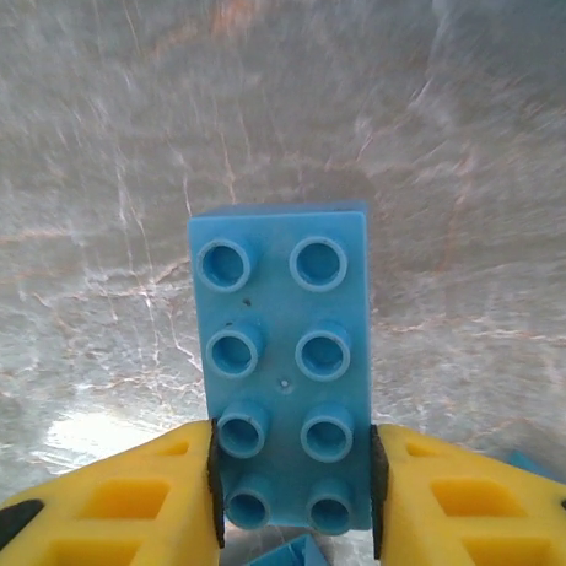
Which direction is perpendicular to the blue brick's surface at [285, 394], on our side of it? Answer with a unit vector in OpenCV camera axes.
x=-0.13, y=0.22, z=-0.97
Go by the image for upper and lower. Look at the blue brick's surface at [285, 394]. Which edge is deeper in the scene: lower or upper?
the lower edge
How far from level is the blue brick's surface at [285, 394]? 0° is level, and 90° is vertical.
6 degrees
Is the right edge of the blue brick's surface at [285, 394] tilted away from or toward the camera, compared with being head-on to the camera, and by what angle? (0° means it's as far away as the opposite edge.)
8 degrees toward the camera
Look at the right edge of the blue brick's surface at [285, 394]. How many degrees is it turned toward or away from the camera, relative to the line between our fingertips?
6 degrees toward the camera
